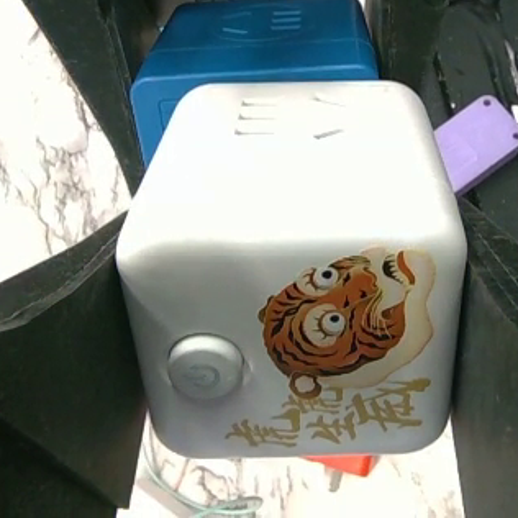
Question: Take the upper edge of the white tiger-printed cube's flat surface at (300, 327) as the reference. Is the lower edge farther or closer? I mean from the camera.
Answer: Farther

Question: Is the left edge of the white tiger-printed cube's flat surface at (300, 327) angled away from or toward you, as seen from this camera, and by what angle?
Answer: 1 deg away from me

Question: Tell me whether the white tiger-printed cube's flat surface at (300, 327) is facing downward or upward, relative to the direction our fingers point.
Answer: Upward

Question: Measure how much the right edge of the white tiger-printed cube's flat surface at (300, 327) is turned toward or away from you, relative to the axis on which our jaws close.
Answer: 2 deg away from me

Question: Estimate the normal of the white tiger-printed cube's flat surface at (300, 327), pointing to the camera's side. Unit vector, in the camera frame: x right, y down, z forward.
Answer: (-0.07, 0.53, -0.85)

